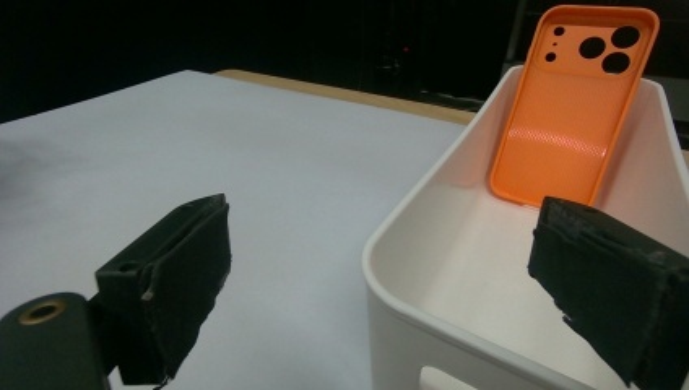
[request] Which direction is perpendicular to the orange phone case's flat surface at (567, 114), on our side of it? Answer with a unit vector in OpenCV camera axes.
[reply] [-0.44, -0.03, -0.90]
